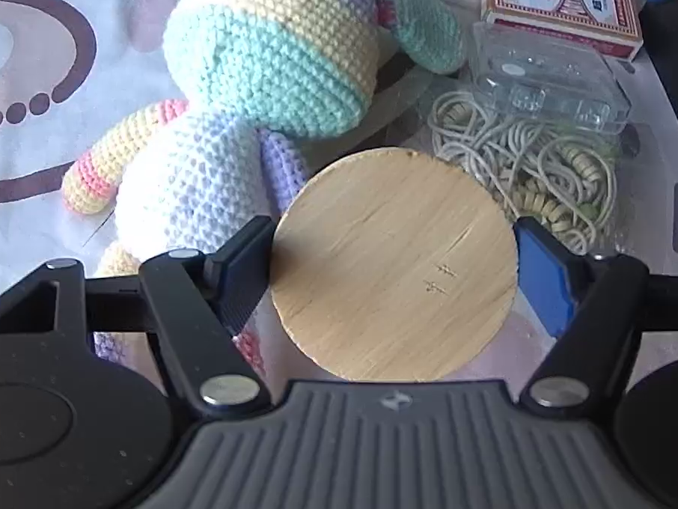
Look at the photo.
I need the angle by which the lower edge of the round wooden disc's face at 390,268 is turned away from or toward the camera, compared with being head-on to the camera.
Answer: 15 deg away
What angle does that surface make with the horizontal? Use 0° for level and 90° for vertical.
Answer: 30 deg
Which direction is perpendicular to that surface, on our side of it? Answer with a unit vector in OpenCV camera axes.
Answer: (-0.07, 0.24, -0.97)
